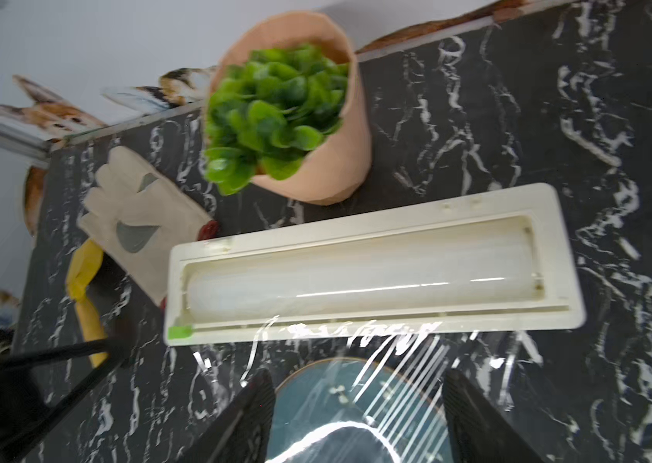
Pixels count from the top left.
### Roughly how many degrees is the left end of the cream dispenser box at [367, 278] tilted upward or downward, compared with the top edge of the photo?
down by 8 degrees

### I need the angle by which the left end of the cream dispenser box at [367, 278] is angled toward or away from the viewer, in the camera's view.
away by 26 degrees

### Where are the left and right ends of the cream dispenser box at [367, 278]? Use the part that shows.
[163, 306] and [572, 249]

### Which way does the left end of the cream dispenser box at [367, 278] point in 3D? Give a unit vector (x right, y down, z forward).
x=-0.90, y=0.17, z=0.40

